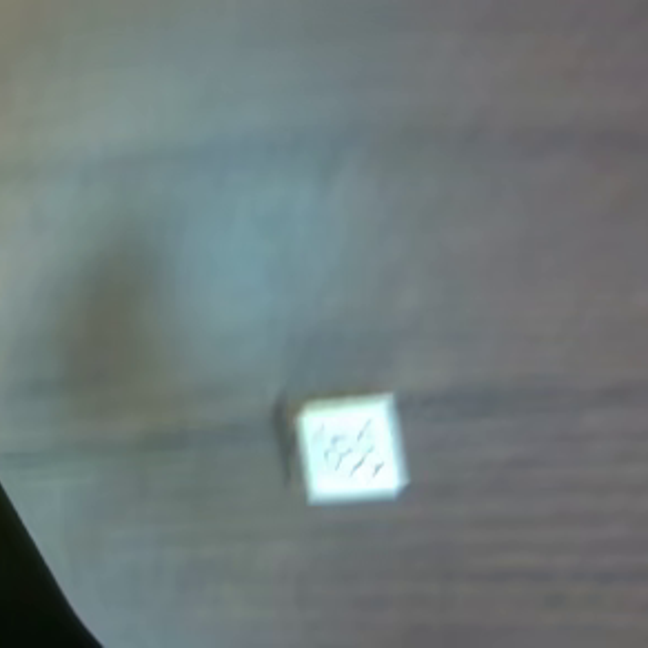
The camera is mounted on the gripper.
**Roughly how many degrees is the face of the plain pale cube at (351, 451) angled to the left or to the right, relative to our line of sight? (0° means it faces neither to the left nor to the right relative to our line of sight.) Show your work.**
Normal (right, down, forward): [0.24, 0.05, -0.97]
Result: Right by 15°

